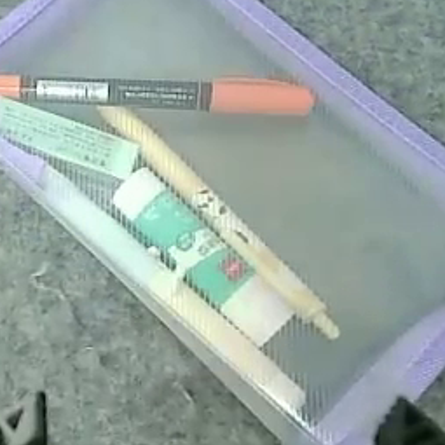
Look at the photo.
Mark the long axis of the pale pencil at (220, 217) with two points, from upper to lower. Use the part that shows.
(105, 99) and (337, 335)
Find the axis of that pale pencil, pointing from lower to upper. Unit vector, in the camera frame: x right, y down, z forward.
[-0.69, -0.71, 0.12]
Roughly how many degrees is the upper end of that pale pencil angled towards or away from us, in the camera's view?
8° away from us.
